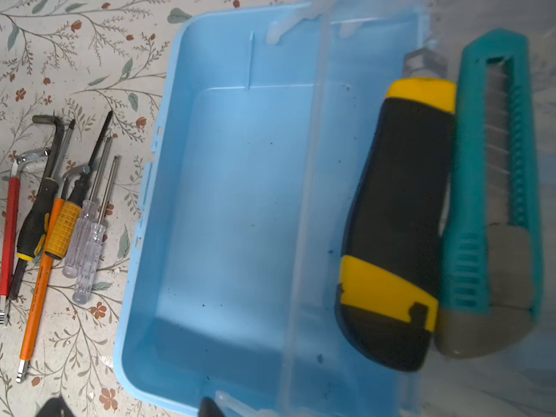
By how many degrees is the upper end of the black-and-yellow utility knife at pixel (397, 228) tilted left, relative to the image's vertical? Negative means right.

-8

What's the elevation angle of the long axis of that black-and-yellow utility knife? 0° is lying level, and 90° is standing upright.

3 deg

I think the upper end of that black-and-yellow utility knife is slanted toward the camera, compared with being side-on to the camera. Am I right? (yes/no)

no

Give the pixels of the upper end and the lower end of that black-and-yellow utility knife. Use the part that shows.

(418, 75) and (378, 365)

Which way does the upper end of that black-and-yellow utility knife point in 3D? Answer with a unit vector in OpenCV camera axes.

[0.15, -0.91, 0.38]

